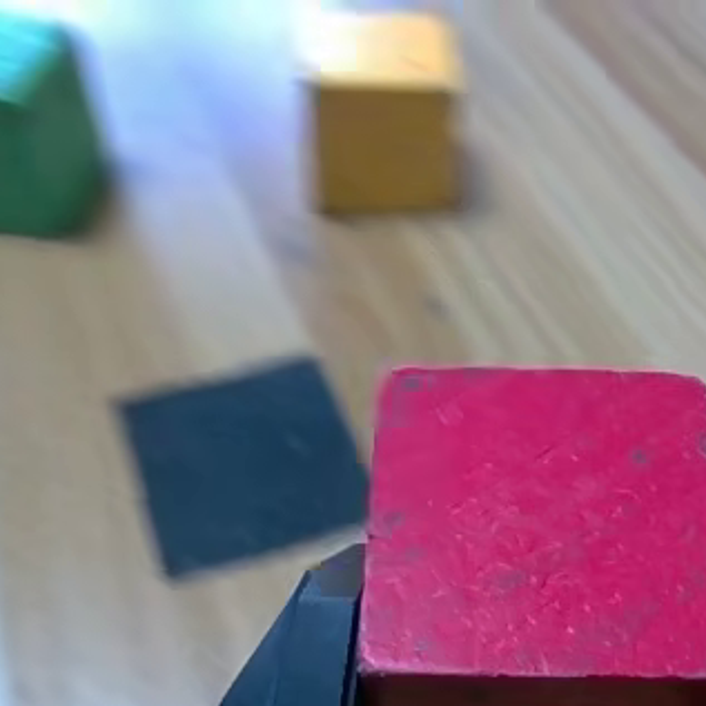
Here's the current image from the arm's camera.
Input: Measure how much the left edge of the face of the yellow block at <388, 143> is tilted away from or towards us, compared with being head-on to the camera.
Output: towards by 4°
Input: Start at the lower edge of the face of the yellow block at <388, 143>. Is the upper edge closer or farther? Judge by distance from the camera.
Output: closer
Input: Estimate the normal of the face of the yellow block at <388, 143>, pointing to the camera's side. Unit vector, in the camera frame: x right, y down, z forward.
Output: (0.04, 0.67, -0.74)
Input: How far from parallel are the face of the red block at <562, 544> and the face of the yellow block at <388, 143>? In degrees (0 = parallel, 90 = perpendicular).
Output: 85°
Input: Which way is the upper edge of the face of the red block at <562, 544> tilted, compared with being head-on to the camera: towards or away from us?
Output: away
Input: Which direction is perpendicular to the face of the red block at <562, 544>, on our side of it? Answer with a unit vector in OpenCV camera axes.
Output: (-0.02, -0.68, -0.74)
